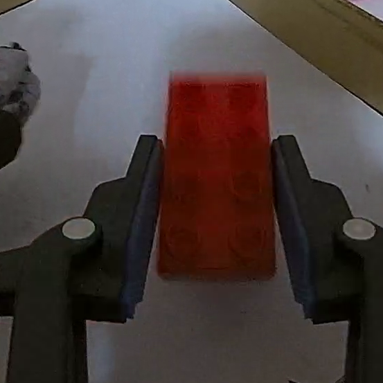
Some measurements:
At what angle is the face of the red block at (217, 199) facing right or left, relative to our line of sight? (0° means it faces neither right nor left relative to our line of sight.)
Left by 5 degrees
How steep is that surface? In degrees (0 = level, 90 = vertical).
15 degrees
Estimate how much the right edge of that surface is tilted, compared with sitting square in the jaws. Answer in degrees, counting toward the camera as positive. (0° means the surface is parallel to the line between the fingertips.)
6
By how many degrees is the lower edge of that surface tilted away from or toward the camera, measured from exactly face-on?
Toward the camera by 14 degrees
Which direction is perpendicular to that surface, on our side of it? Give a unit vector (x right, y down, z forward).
(-0.14, -0.25, -0.96)
